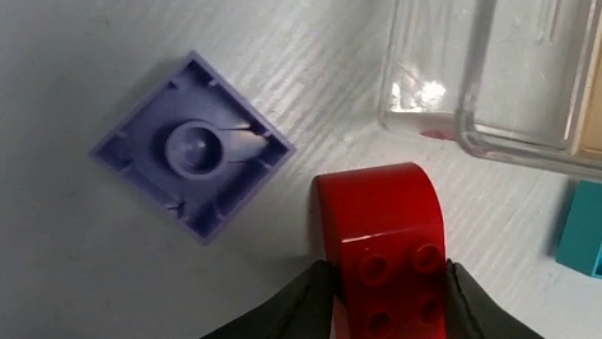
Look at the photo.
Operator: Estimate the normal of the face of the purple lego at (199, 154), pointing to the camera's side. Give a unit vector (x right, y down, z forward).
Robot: [0.22, 0.10, -0.97]
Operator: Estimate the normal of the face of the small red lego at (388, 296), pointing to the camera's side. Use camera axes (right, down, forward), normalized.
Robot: [0.13, 0.17, -0.98]
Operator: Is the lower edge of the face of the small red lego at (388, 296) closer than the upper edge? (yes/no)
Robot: No.
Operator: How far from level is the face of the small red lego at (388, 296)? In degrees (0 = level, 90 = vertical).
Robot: 5 deg.
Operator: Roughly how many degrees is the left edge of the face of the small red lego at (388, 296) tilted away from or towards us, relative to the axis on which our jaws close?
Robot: Towards us by 19 deg.
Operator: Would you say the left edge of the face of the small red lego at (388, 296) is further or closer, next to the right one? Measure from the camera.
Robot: Closer.
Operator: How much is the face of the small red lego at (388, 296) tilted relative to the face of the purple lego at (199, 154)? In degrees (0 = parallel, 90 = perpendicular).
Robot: 6 deg.
